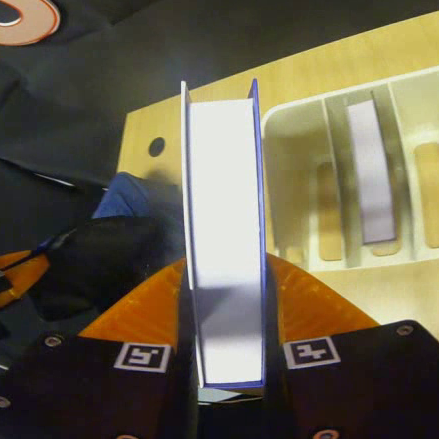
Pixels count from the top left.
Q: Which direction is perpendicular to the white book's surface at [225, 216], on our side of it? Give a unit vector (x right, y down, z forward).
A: (-0.04, -0.01, -1.00)
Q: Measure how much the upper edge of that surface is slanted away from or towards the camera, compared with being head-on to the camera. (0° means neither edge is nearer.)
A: away by 1 degree
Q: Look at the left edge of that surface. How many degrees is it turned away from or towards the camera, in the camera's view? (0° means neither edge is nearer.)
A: away by 1 degree
